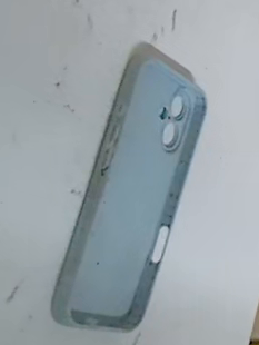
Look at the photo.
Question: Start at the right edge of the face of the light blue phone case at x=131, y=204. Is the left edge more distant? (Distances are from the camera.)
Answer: nope

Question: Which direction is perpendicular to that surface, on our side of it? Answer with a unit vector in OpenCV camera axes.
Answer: x=0.83, y=0.14, z=-0.54

